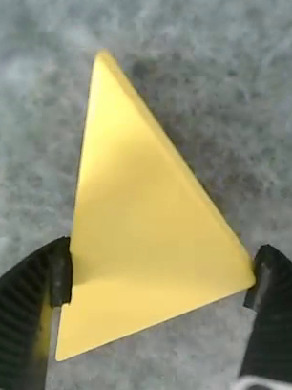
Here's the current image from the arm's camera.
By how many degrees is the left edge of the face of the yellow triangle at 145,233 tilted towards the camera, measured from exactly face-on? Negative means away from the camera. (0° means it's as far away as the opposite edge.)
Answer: -5
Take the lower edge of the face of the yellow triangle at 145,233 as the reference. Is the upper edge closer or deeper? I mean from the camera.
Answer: closer
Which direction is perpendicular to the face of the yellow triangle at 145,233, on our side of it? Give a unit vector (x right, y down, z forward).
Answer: x=-0.08, y=0.48, z=-0.88
